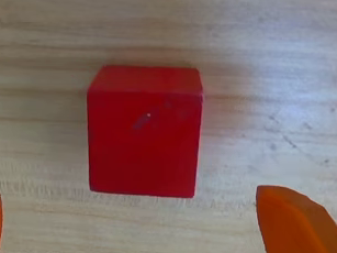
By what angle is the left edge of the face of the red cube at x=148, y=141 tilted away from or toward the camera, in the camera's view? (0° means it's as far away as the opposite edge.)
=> away by 3°
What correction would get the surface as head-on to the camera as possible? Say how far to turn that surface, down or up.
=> turn it up by 22°
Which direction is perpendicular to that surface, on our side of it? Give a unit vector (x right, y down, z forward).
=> x=0.00, y=0.35, z=-0.94
